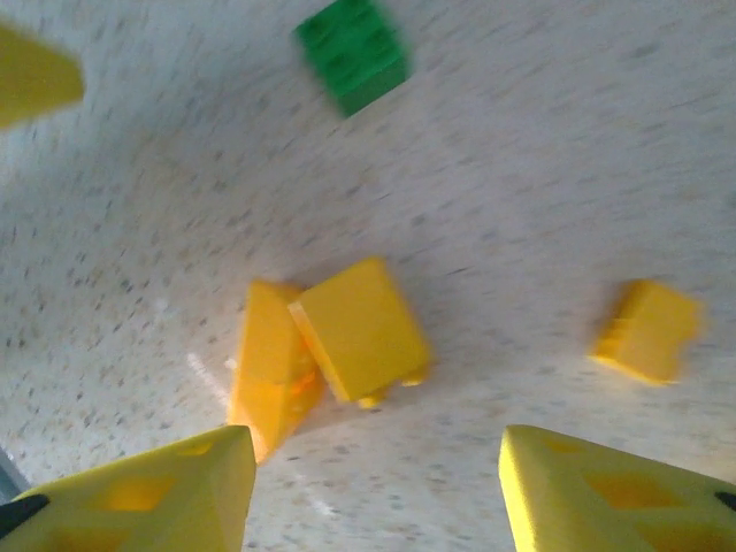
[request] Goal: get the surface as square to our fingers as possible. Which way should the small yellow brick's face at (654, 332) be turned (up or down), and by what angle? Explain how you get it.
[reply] Normal (right, down, forward): (-0.13, -0.07, -0.99)
Fingers: (0.01, -0.43, 0.90)
Result: turn it 30 degrees down
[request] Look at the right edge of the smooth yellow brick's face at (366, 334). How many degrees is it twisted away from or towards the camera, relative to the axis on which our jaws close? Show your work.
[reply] Normal (right, down, forward): (-0.12, -0.04, -0.99)
Line between the fingertips: (1.00, -0.01, -0.01)
Result: 6 degrees towards
